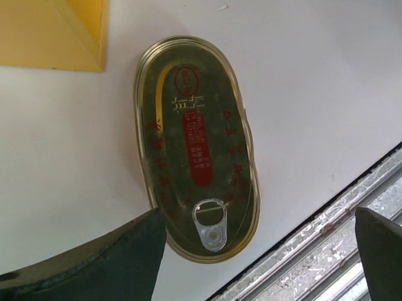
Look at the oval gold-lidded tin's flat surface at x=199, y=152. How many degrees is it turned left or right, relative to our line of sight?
left by 1°
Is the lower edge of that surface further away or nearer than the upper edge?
nearer
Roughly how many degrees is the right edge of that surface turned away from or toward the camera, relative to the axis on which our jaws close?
away by 10°
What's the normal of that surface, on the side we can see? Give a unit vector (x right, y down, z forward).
[-0.02, -0.20, -0.98]
